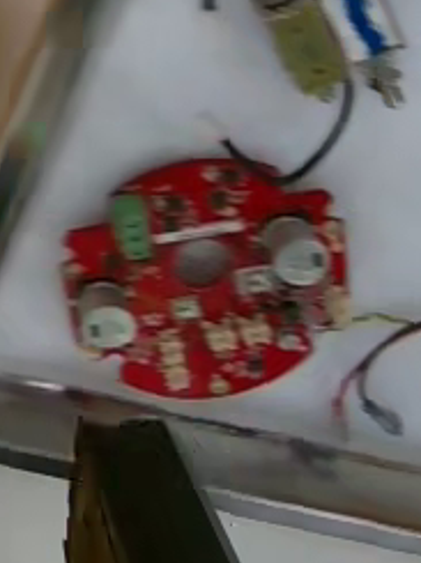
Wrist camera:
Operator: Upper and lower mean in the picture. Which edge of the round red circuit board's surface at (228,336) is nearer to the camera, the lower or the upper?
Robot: upper
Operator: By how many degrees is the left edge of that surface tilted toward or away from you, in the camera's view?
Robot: toward by 17°
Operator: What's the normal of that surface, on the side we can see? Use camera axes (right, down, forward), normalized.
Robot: x=0.24, y=0.53, z=-0.82
